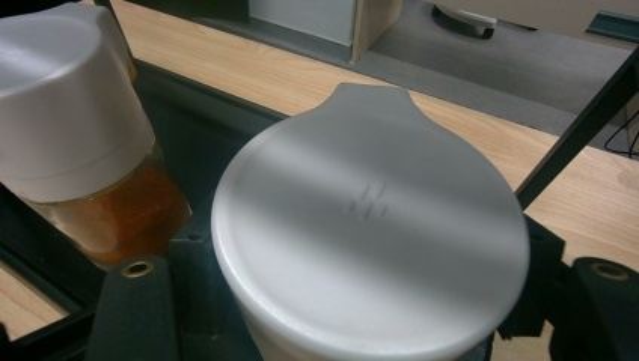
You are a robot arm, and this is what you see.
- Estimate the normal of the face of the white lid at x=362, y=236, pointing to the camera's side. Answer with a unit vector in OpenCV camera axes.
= [0.04, -0.65, -0.76]
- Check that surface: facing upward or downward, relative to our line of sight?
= upward
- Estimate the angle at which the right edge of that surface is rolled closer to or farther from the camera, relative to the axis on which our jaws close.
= farther from the camera by 2°
